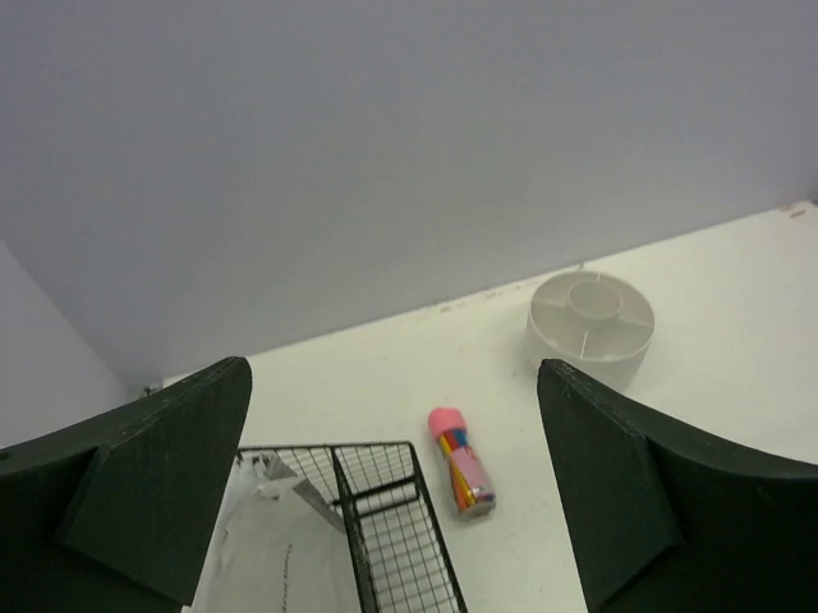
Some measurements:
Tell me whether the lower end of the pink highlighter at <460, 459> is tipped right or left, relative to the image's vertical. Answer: right
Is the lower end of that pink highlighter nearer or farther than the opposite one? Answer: nearer
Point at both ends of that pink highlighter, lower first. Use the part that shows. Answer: <482, 515> and <440, 407>
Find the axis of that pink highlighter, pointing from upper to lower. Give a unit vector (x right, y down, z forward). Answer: [0.26, 0.64, -0.73]
